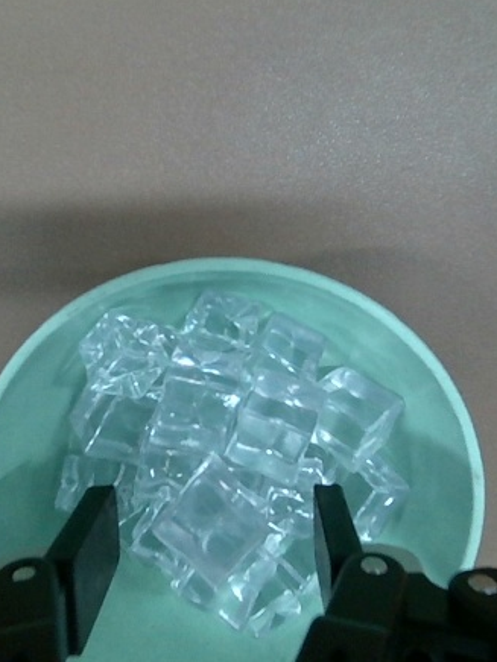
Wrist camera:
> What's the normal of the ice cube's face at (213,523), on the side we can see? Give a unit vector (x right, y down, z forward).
x=0.05, y=0.13, z=-0.99
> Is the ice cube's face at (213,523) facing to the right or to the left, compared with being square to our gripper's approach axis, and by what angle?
3° to the right
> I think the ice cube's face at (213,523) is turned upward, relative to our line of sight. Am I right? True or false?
false
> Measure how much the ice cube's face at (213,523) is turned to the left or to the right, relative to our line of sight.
0°
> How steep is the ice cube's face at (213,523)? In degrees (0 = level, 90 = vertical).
7°
